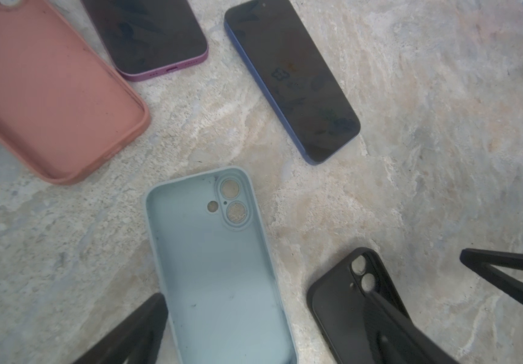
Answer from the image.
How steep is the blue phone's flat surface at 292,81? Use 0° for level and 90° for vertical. 1 deg
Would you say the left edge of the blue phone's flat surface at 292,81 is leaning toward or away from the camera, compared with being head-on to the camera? toward the camera
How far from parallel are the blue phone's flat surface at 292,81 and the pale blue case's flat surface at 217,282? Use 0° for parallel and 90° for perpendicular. 0 deg
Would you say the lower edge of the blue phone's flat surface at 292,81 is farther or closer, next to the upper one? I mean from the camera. closer
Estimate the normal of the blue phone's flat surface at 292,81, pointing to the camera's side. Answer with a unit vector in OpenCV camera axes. (0.28, -0.18, -0.94)
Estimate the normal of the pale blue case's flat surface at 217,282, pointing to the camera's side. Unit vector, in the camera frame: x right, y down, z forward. (0.28, -0.18, -0.94)
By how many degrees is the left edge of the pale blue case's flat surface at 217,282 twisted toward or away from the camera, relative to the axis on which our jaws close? 17 deg toward the camera
